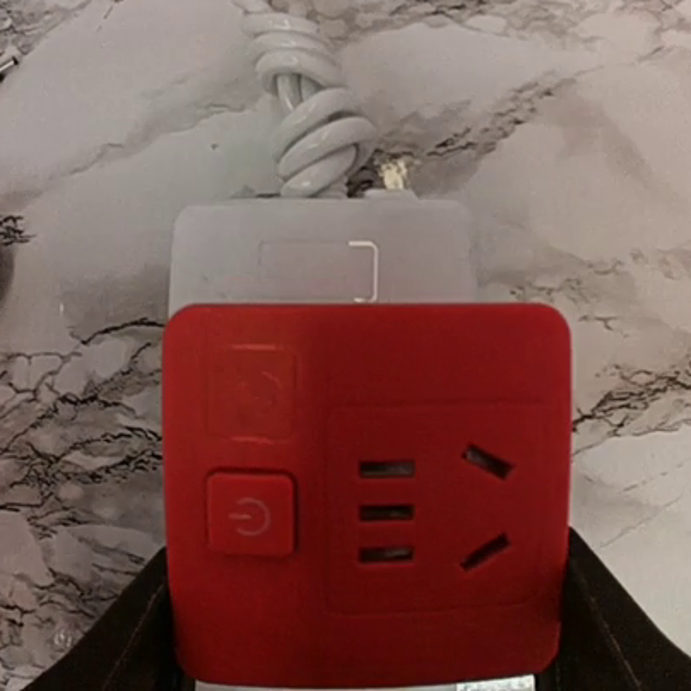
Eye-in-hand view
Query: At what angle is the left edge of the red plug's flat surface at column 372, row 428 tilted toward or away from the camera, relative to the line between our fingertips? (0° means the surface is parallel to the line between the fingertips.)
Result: 2° toward the camera
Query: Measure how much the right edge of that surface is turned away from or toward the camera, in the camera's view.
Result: 4° away from the camera
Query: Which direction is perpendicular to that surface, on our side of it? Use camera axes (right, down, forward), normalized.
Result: [0.03, -0.05, -1.00]
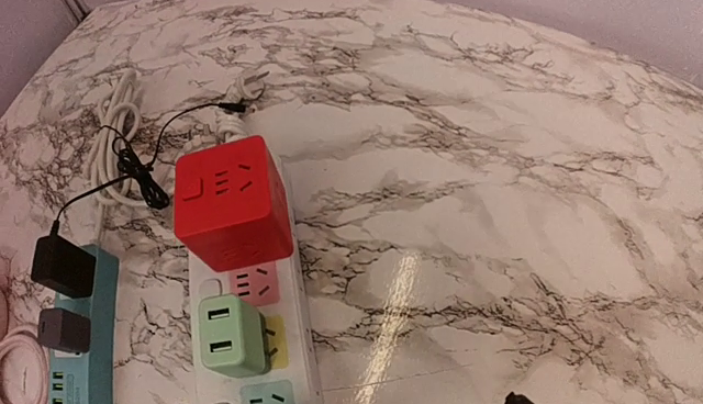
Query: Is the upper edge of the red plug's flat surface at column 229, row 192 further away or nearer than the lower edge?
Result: Further away
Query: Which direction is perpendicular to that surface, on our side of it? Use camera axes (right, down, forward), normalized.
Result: [-0.06, -0.49, -0.87]
